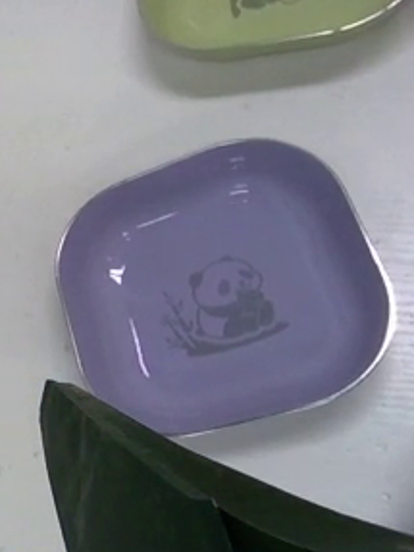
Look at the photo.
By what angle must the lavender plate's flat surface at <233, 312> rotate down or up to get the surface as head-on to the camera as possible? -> Turn it down by 16 degrees.
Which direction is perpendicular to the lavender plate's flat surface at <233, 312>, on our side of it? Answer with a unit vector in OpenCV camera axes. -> x=-0.14, y=-0.31, z=-0.94
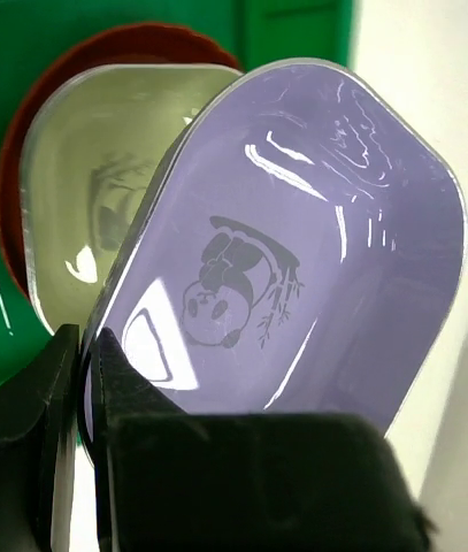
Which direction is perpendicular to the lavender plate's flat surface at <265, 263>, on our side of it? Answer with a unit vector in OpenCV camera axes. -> x=0.50, y=0.24, z=-0.83
